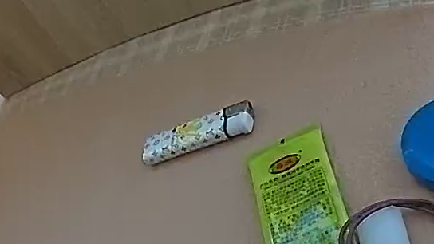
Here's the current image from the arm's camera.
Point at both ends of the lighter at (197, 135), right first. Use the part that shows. (256, 115) and (139, 156)
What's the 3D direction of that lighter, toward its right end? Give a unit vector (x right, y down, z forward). [0.82, -0.28, -0.50]
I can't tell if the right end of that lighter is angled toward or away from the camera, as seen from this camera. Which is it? toward
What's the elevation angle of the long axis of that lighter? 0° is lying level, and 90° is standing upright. 1°
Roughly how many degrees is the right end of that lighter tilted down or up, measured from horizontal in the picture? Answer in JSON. {"direction": "up", "degrees": 19}
